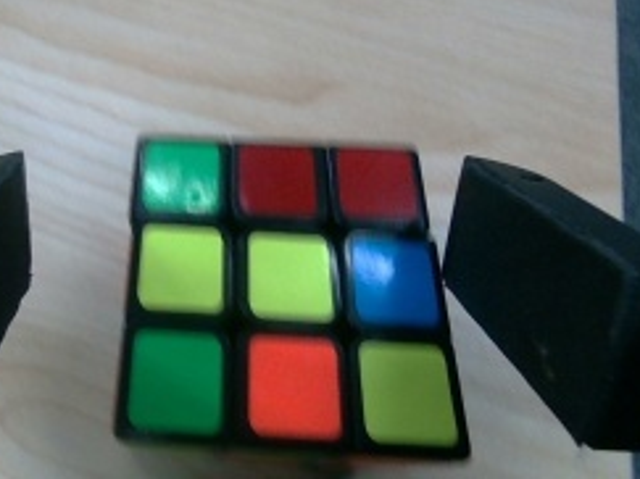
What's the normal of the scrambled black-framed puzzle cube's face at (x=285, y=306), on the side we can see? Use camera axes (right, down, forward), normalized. [0.21, -0.38, -0.90]
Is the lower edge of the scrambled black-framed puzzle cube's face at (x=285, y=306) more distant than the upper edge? nope
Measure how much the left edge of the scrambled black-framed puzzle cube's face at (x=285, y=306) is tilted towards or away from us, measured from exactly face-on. towards by 9 degrees
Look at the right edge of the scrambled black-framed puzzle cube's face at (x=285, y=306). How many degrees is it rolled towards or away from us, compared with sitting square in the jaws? towards by 1 degree
